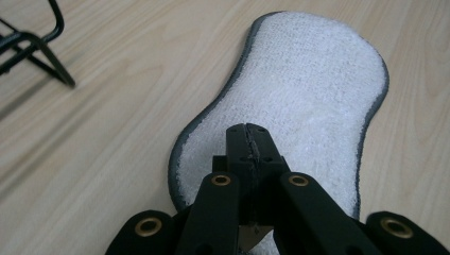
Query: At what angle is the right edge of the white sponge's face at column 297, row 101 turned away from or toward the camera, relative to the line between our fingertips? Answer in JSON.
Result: {"direction": "away", "degrees": 6}
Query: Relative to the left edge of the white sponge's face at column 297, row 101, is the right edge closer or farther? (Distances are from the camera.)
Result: farther
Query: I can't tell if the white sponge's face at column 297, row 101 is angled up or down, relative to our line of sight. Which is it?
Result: up
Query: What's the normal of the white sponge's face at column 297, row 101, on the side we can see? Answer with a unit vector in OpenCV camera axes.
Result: x=0.11, y=-0.37, z=-0.92
